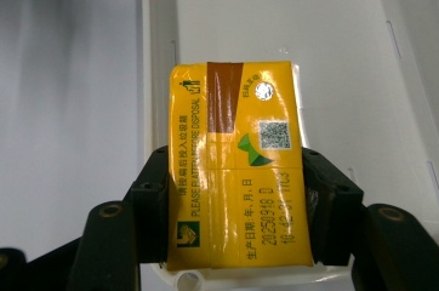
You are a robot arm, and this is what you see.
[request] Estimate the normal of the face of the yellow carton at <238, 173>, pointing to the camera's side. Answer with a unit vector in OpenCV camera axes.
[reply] x=-0.01, y=-0.18, z=-0.98
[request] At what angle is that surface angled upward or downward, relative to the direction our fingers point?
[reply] 28° upward.
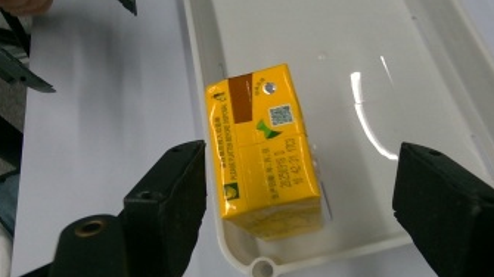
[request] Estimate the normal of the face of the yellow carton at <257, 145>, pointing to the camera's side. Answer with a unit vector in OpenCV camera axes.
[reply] x=-0.20, y=-0.38, z=-0.90
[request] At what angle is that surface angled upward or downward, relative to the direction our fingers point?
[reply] 41° upward.
